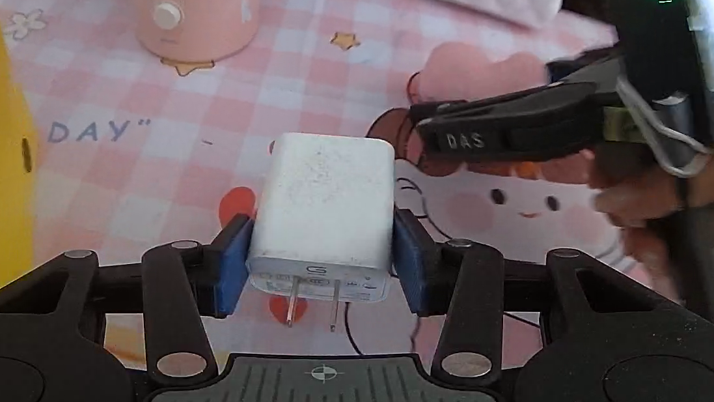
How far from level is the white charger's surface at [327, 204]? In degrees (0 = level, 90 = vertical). 7°
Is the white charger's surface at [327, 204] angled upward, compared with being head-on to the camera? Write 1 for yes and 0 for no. 1
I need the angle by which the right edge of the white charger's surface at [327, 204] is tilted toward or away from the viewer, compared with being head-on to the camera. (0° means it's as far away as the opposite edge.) 1° away
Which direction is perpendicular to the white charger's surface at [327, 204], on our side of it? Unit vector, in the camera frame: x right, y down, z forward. x=0.06, y=-0.56, z=-0.83
